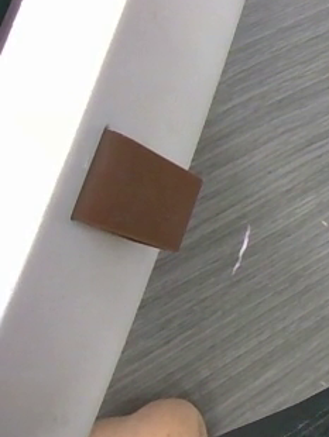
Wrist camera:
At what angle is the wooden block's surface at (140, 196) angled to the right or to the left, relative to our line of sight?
55° right.

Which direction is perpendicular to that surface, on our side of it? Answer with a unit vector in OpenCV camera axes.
[0.82, 0.18, -0.54]

